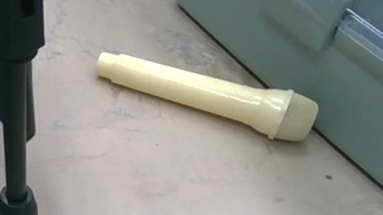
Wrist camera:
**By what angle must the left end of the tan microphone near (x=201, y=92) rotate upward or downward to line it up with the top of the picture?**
Turn it down by 16 degrees

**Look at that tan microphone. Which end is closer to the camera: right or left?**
Right

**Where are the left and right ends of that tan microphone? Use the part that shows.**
(x=97, y=63) and (x=312, y=123)

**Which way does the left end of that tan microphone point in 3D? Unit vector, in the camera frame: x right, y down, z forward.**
(-0.94, -0.31, 0.15)

